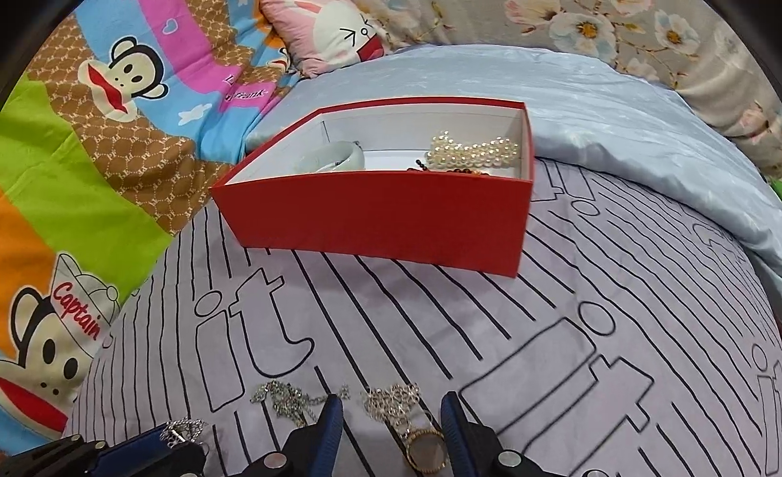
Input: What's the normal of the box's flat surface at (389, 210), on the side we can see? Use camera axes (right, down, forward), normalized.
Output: (-0.32, 0.65, -0.69)
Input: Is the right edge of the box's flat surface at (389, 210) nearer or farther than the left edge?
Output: Nearer
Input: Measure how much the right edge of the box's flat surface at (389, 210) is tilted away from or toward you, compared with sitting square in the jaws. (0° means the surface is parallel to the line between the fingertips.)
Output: 19 degrees toward
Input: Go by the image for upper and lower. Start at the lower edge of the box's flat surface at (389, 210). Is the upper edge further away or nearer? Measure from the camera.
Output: Nearer
